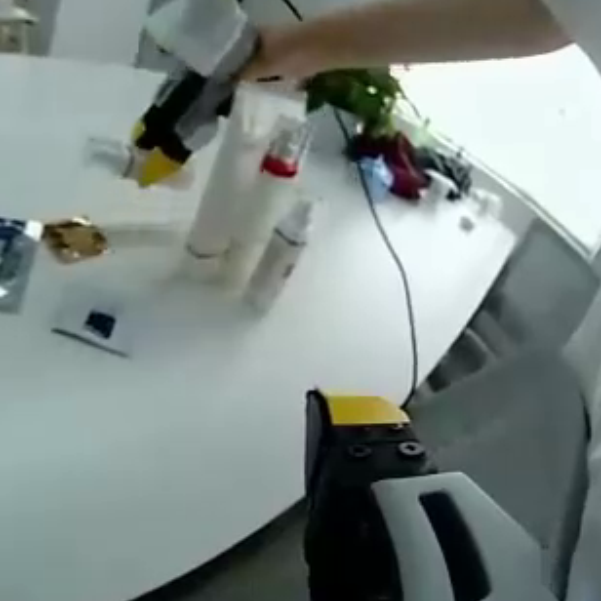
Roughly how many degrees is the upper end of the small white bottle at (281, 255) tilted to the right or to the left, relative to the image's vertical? 28 deg to the right
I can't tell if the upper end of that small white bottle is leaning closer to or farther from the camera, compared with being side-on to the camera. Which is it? Closer to the camera
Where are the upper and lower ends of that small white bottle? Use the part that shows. (308, 199) and (251, 308)
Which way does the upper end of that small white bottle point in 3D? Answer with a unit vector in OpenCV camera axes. (0.48, -0.75, -0.44)
